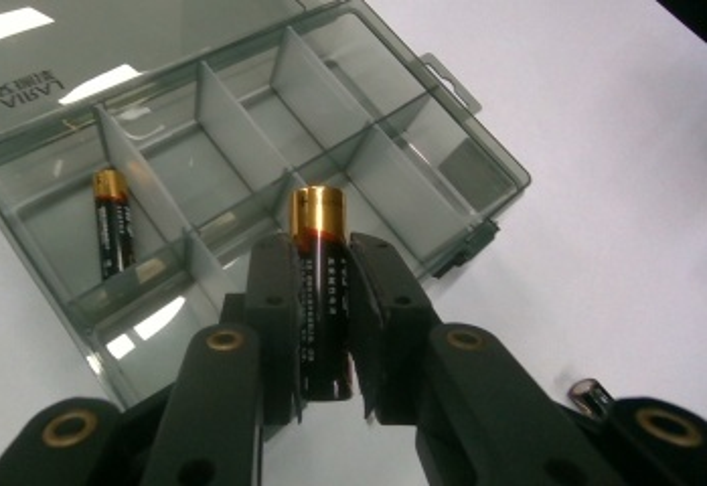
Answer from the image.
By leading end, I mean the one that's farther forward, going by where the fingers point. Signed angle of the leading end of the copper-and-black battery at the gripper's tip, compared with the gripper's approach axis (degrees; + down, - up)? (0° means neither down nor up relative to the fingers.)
-55
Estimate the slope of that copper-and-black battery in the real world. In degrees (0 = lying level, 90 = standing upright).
4°
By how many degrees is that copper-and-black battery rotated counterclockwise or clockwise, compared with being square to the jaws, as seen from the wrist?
3° counterclockwise
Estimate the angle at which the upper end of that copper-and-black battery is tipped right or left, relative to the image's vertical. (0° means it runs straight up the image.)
4° left
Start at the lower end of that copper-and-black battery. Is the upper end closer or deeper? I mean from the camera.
Deeper
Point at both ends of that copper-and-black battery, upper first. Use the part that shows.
(315, 186) and (330, 400)
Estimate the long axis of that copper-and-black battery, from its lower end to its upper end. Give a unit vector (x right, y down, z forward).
x=-0.09, y=-0.95, z=0.29
